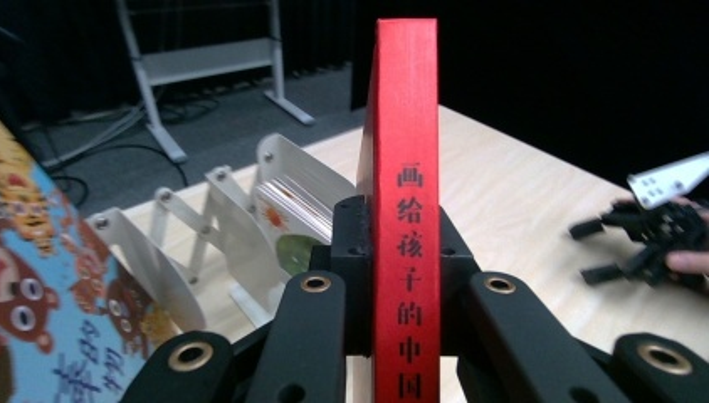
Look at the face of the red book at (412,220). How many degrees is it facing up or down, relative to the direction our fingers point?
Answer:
24° up
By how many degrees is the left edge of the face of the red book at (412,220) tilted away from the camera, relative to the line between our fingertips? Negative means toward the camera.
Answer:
0
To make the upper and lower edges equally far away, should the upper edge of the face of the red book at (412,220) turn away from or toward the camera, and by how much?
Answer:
Turn it 4° toward the camera
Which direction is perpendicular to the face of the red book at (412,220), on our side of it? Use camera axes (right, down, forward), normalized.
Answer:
[0.01, -0.11, -0.99]
